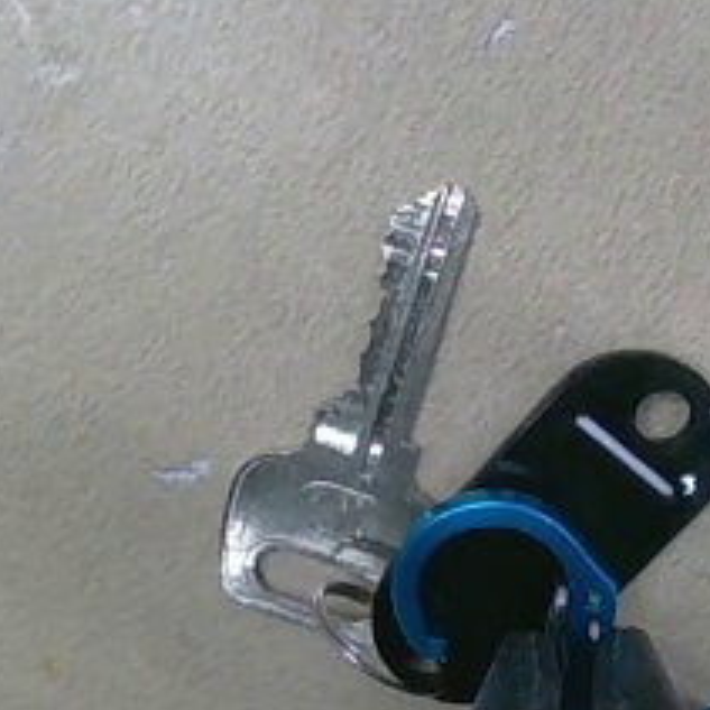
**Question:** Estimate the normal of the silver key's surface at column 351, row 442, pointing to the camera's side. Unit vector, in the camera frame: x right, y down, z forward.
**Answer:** [-0.18, 0.18, -0.97]

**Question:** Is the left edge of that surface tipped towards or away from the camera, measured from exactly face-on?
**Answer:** away from the camera

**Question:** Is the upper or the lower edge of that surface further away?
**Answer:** the lower edge

